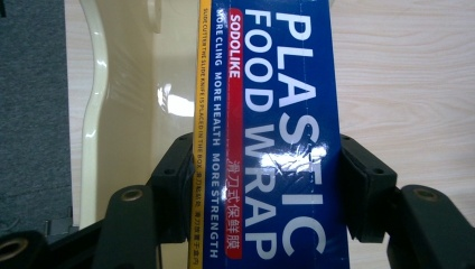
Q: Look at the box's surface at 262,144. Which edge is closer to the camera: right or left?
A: left
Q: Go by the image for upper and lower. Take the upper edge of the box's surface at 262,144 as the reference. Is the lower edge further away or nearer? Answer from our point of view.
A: nearer
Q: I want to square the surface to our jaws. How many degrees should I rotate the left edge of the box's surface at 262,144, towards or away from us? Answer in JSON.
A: {"turn": "away", "degrees": 5}
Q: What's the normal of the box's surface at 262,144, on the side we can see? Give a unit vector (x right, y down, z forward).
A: x=0.09, y=-0.22, z=-0.97
